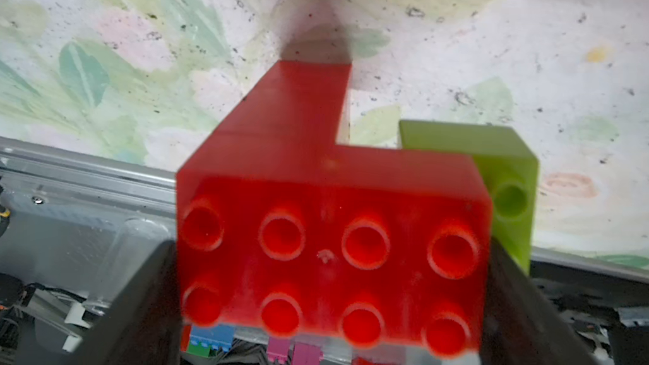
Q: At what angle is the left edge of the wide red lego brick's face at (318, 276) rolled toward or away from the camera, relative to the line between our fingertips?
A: away by 5 deg
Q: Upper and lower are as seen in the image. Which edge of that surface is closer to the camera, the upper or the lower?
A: upper
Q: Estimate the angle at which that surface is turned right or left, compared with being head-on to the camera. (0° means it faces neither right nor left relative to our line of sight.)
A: left by 8 deg
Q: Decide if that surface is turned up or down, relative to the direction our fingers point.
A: up
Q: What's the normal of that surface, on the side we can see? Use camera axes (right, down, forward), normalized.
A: [-0.10, 0.41, -0.91]
